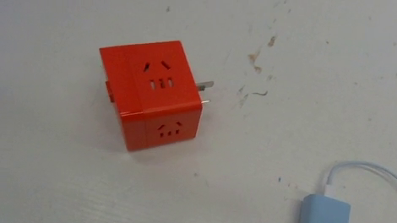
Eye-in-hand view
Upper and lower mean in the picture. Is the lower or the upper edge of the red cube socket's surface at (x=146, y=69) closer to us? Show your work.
Normal (right, down, forward): (0.11, -0.47, -0.88)
Result: lower
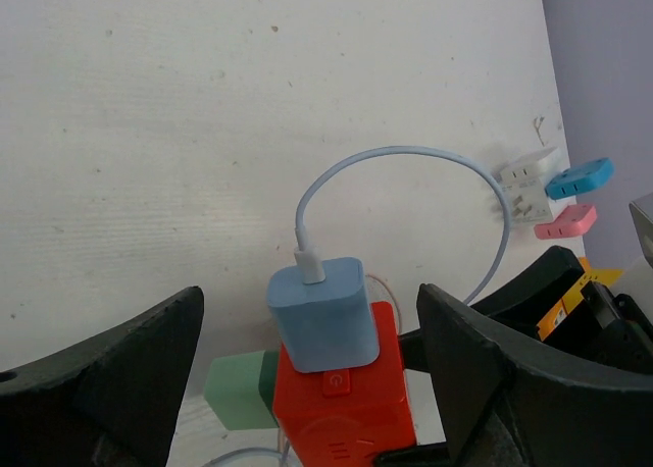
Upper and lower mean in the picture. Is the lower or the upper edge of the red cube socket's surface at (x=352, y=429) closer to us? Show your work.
Normal (right, down, forward): (-0.02, 0.56, -0.83)
Result: upper
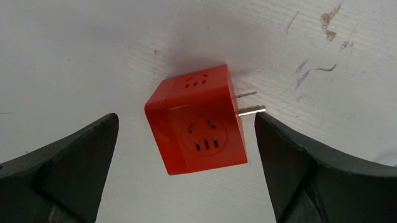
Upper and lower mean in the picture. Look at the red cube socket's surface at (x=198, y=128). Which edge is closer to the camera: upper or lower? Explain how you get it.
Normal (right, down, forward): (-0.09, 0.44, -0.89)
Result: upper
